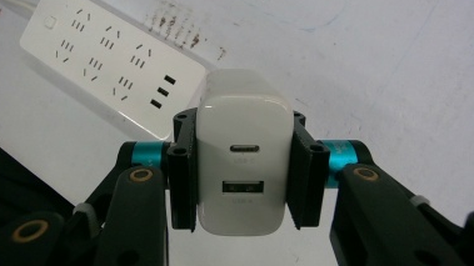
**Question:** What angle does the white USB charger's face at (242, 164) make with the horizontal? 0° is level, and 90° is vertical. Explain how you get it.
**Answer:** Normal (right, down, forward): x=0.10, y=0.36, z=-0.93
Up: x=-0.10, y=0.03, z=-0.99
Result: 22 degrees

